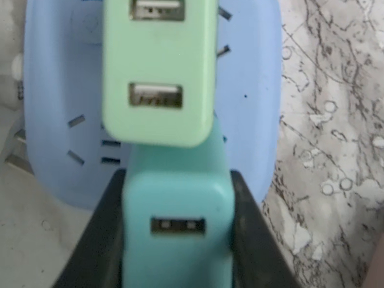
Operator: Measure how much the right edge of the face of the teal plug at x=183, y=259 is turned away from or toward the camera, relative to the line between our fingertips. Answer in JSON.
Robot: {"direction": "toward", "degrees": 3}
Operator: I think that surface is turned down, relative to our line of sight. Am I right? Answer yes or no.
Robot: Yes
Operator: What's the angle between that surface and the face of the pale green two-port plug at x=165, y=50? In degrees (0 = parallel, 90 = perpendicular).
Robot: 5°
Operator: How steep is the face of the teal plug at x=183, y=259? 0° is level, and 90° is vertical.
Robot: 5°
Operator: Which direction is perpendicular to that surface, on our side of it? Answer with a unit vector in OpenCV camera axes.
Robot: [0.02, 0.45, -0.89]
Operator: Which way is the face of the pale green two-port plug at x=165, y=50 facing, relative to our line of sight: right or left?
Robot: Left
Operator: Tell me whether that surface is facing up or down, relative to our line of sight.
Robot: Down
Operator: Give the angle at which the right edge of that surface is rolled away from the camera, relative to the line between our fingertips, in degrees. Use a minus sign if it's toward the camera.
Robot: -8
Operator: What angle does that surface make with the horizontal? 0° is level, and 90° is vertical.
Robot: 0°
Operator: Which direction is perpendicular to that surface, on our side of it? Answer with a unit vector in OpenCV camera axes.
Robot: [-0.08, 0.43, -0.90]
